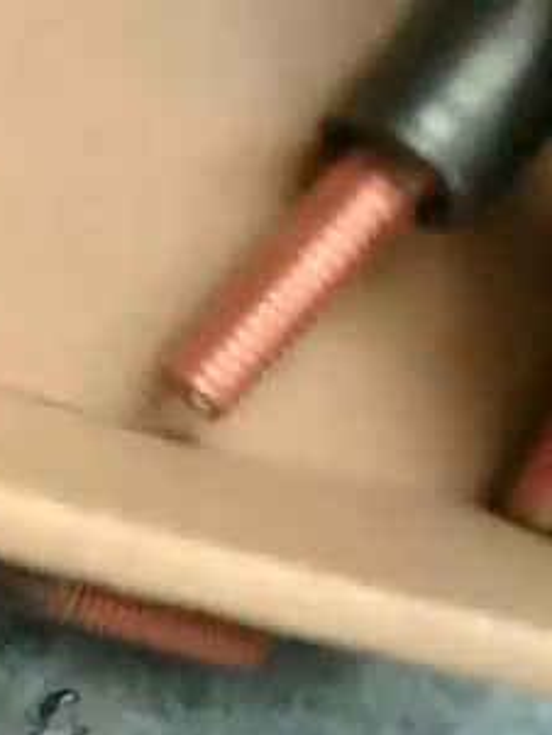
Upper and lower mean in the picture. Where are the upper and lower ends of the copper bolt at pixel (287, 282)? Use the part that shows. (403, 154) and (182, 398)
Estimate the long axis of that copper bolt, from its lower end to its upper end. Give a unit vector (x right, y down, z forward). [0.64, -0.75, 0.15]
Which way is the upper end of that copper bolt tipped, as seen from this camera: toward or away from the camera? away
